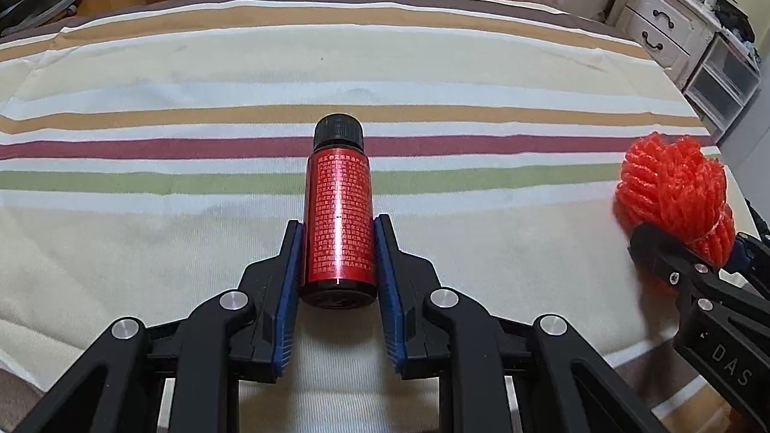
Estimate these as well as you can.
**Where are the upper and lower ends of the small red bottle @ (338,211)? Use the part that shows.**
(336,114) and (341,308)

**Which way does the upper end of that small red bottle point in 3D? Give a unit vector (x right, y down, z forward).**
(-0.10, -0.86, 0.51)

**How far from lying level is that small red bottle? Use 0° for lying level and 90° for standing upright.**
3°

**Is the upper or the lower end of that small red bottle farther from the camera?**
The upper end

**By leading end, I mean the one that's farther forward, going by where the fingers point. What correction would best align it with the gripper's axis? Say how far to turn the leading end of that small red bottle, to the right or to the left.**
Turn it 1° to the right

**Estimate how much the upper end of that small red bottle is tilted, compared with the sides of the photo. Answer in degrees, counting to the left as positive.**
2

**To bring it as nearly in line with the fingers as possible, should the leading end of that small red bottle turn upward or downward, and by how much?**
Turn it 32° downward

